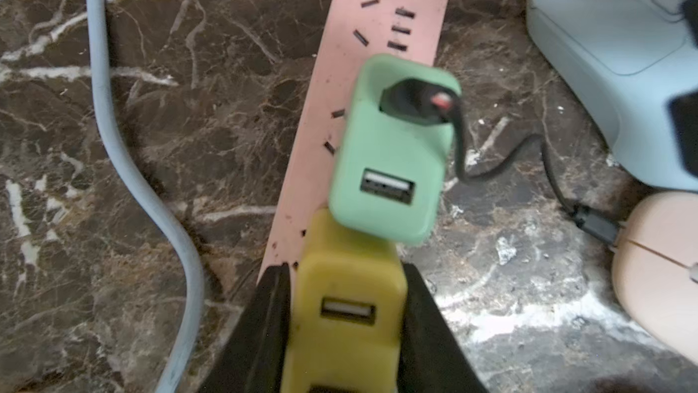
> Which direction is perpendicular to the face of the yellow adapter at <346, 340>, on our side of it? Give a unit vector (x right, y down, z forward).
[0.01, 0.24, -0.97]
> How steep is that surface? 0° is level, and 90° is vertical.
5°
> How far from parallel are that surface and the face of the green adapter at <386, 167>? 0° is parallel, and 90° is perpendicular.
2°
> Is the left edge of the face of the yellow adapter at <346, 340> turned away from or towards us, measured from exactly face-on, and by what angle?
0°
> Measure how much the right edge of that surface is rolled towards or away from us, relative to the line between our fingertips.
1° towards us
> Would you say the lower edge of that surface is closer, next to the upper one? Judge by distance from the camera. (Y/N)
N
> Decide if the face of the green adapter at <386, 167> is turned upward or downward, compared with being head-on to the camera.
downward
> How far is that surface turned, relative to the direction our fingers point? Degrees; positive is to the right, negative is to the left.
-3
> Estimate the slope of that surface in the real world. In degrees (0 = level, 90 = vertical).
4°
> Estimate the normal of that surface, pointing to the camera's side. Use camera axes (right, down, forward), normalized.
[-0.02, 0.23, -0.97]
